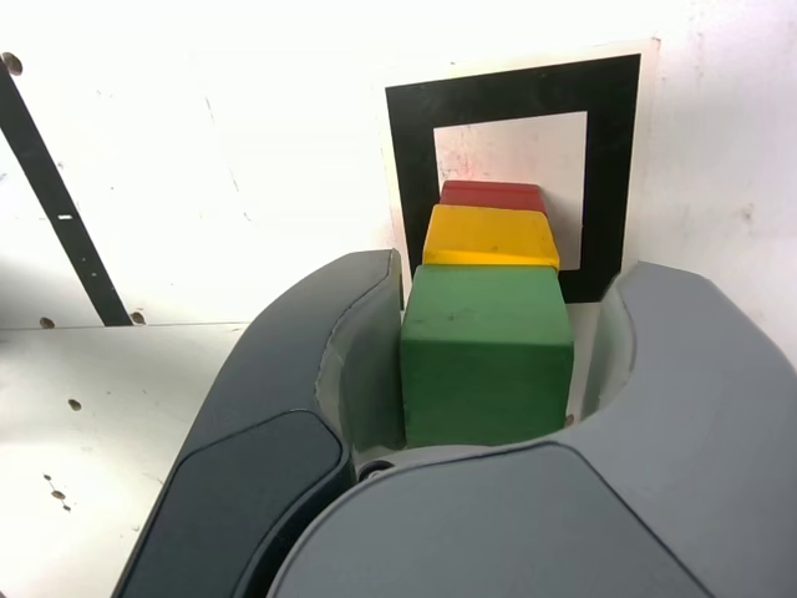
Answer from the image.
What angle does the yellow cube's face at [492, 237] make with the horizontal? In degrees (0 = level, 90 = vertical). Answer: 88°
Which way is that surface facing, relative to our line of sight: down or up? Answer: up
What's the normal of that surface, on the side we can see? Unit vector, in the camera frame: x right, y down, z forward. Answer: x=0.00, y=-0.84, z=-0.54
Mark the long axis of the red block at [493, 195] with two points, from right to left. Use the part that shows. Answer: [548, 199] and [441, 191]
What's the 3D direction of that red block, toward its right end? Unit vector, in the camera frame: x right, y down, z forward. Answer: x=0.98, y=0.10, z=-0.14
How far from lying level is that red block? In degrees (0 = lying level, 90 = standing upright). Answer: 2°
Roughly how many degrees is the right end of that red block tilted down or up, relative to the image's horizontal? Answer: down by 4°
